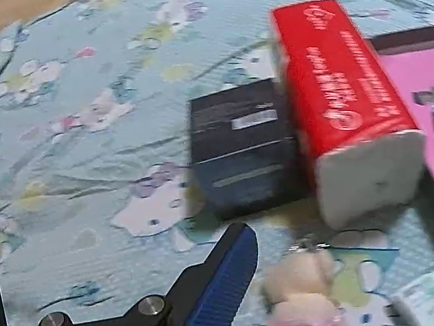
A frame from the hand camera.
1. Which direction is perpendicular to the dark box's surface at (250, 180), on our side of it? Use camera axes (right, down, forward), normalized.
[0.07, 0.70, -0.71]
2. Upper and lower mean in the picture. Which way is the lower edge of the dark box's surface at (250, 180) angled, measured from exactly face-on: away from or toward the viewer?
Away.
